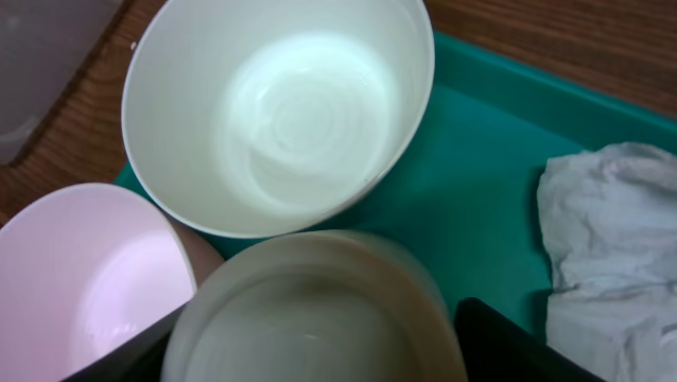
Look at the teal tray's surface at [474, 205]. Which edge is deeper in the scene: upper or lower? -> the upper edge
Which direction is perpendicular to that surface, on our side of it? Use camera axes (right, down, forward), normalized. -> (-0.24, -0.20, -0.95)
